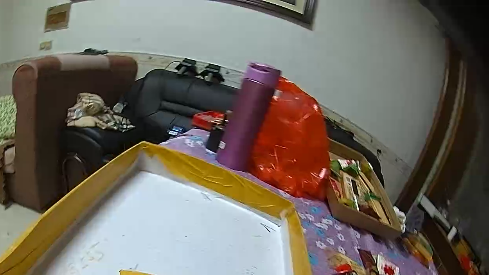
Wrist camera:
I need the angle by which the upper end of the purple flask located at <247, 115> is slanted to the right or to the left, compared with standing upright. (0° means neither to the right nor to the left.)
0 degrees
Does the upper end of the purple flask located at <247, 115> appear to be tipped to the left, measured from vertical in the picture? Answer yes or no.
no
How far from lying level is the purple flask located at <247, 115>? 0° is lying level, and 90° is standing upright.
81 degrees
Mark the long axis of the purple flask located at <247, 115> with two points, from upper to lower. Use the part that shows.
<266, 64> and <227, 167>
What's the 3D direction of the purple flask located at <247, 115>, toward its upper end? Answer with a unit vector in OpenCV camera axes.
x=0.38, y=-0.92, z=-0.07
